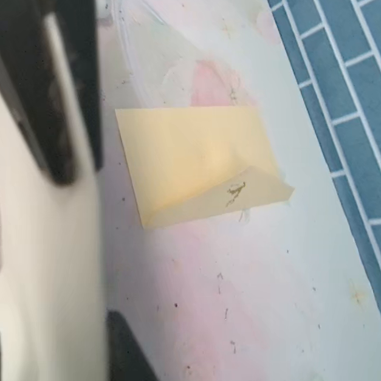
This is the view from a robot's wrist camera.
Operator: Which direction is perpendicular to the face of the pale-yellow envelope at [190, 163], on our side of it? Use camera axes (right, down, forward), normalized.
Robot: (0.69, -0.23, -0.68)
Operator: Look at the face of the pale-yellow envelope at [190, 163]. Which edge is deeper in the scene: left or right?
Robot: The right edge.
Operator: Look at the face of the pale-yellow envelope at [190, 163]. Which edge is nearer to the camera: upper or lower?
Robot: The lower edge.
